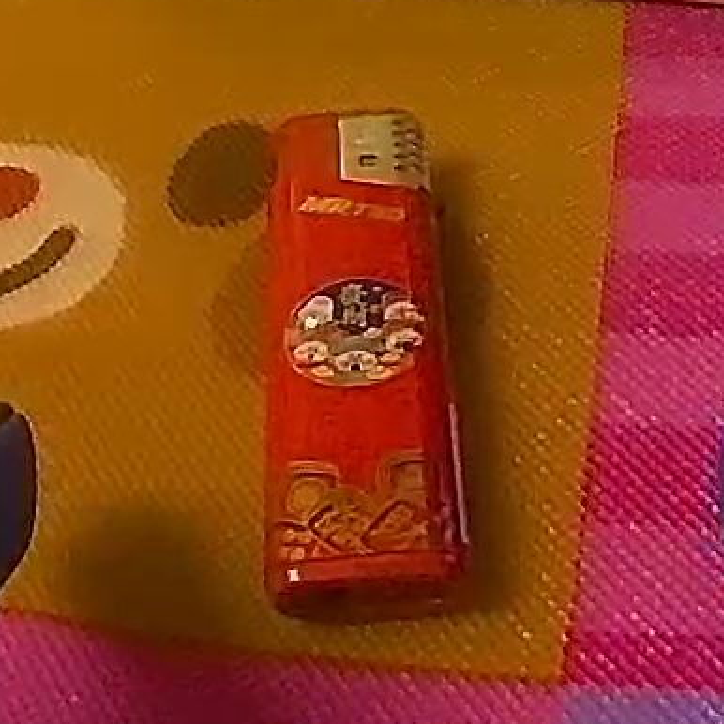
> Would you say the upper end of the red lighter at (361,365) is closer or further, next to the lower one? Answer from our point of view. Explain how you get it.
Ends: upper (358,111); lower (366,617)
Axis, lower to upper (right, down, forward): (-0.01, -0.77, 0.64)
Result: further
